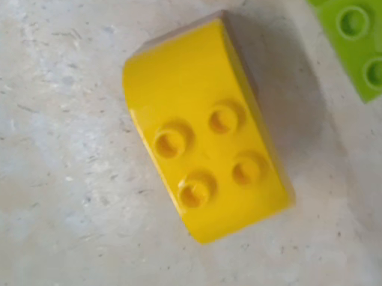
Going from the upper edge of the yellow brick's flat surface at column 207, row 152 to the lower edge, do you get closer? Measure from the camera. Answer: No
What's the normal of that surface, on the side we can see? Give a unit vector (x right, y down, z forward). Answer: (-0.10, 0.32, -0.94)
